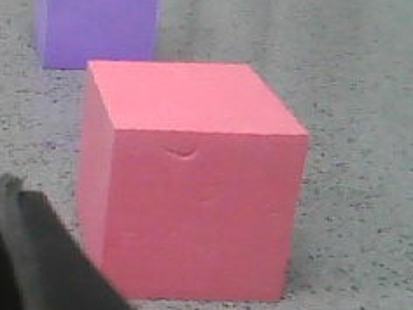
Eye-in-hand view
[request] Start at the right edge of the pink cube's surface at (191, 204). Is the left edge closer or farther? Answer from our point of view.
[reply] Closer
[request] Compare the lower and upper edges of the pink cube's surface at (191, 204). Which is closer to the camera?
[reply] Upper
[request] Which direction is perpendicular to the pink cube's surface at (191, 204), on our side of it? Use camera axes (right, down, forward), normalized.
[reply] (0.19, 0.47, -0.86)
